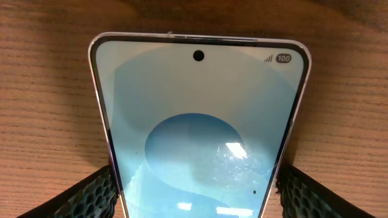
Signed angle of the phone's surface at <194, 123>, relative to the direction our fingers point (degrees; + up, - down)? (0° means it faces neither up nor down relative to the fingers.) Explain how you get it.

Normal (right, down, forward): [-0.03, 0.44, -0.90]
Fingers: [0.01, -0.44, 0.90]
Result: 0

